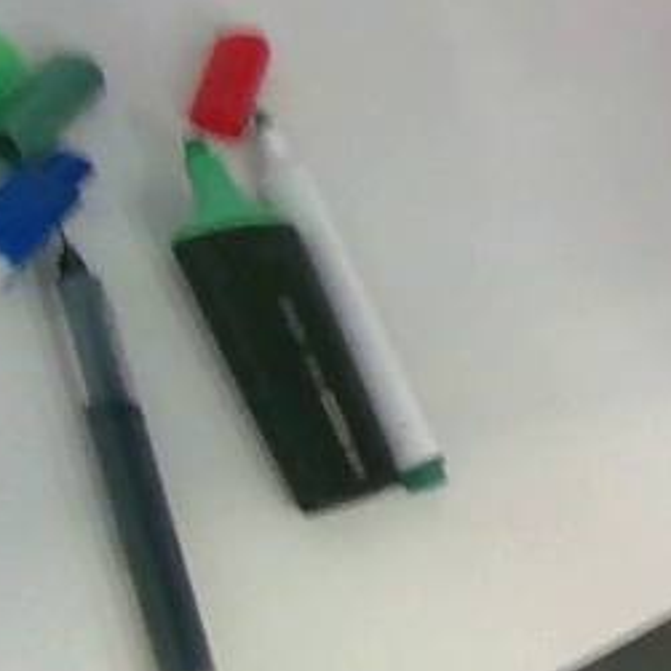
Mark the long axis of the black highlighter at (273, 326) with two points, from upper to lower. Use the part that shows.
(189, 140) and (350, 499)
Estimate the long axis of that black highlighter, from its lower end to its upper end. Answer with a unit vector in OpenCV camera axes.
[-0.34, -0.91, 0.24]
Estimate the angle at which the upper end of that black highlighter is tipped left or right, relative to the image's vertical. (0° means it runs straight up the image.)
Left by 24 degrees.
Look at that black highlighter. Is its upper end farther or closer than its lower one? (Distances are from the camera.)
Farther.
